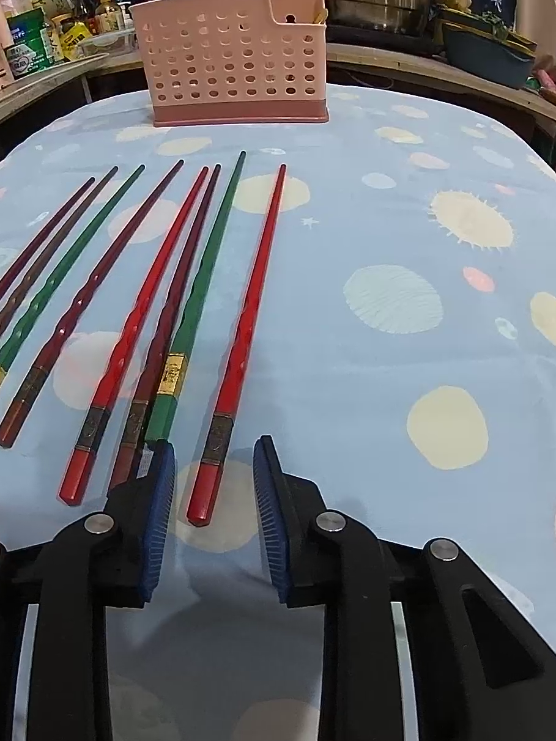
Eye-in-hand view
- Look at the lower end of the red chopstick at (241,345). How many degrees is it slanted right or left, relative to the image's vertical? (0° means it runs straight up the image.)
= 14 degrees left.
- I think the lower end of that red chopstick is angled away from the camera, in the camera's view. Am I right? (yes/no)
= No.
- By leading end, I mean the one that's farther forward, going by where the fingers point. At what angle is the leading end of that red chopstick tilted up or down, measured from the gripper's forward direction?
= 41 degrees up.
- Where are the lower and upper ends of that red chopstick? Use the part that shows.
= (195,526) and (283,164)
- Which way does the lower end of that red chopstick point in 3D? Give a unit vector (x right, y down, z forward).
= (-0.14, 0.82, -0.56)
